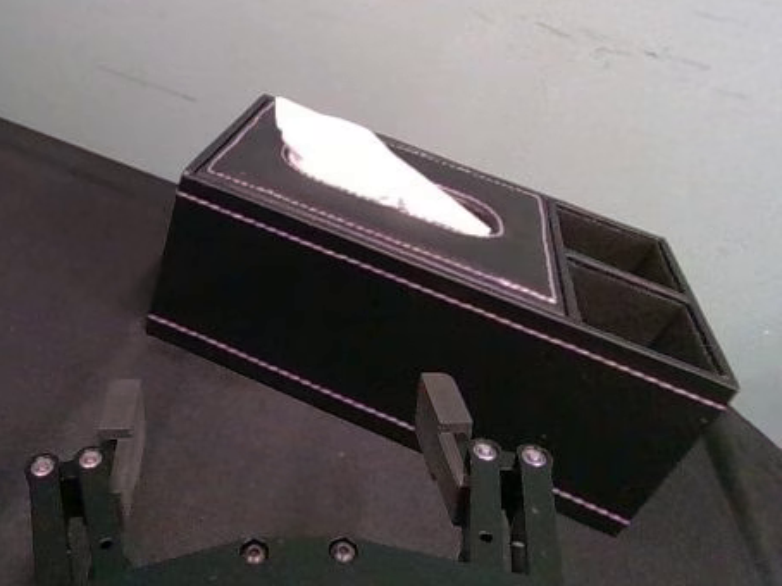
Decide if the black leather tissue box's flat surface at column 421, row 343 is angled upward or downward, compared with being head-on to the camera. Downward
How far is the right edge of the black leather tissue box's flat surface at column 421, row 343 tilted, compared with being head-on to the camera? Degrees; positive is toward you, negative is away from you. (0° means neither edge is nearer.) 7
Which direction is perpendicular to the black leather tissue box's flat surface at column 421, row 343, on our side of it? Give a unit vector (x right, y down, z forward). x=-0.13, y=0.54, z=-0.83
